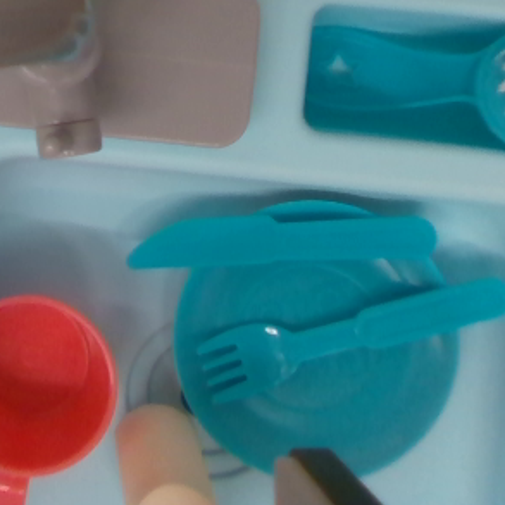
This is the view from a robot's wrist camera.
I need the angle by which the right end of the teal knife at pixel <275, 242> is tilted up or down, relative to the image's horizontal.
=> 1° up
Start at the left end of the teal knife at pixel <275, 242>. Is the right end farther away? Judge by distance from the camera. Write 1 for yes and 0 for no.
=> 1
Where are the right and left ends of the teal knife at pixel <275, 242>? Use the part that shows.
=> <435, 238> and <127, 245>
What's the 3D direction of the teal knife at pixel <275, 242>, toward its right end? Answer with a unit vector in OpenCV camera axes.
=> [0.98, -0.04, 0.18]
